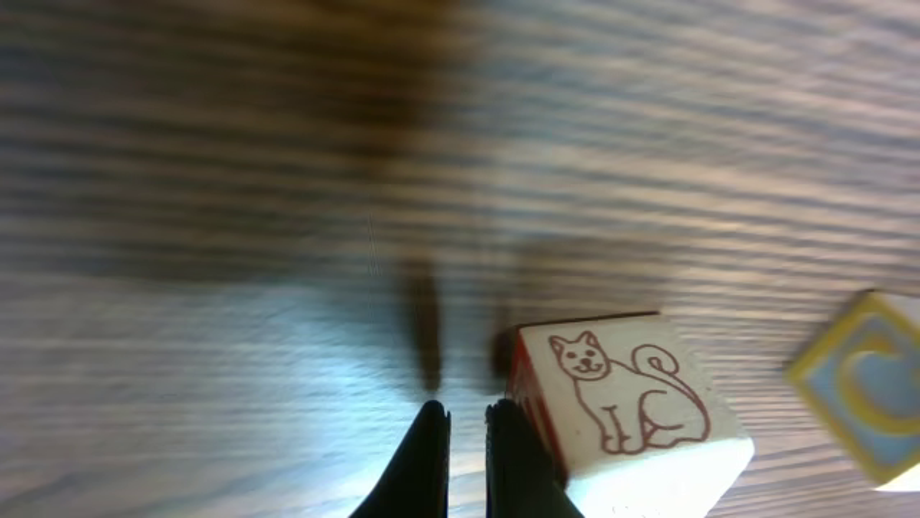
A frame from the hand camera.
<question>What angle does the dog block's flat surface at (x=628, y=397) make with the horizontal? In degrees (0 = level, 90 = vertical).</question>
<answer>87 degrees</answer>
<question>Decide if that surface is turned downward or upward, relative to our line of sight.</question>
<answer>Upward</answer>
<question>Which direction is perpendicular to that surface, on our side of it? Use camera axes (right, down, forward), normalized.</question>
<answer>(0.03, -0.81, -0.58)</answer>
